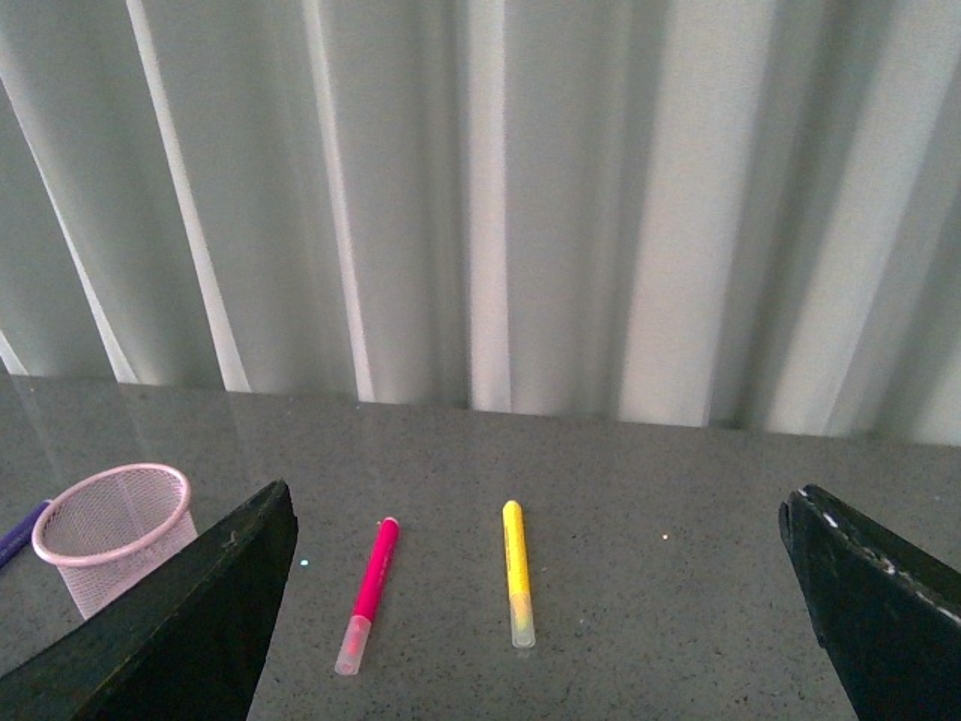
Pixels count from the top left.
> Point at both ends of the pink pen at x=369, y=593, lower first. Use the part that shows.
x=343, y=675 and x=393, y=518
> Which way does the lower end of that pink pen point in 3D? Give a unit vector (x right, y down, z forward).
x=-0.11, y=0.48, z=-0.87
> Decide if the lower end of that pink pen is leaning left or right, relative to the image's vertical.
left
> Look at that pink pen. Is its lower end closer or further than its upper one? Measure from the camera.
closer
